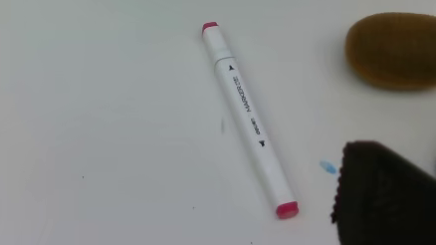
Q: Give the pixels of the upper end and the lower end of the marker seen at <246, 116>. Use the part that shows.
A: <206, 23> and <289, 218>
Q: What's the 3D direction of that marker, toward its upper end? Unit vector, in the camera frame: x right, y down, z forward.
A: [-0.31, -0.84, 0.44]
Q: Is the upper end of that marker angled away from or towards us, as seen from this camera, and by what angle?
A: Away by 27°.
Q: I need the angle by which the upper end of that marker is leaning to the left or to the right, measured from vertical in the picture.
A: Left by 23°.
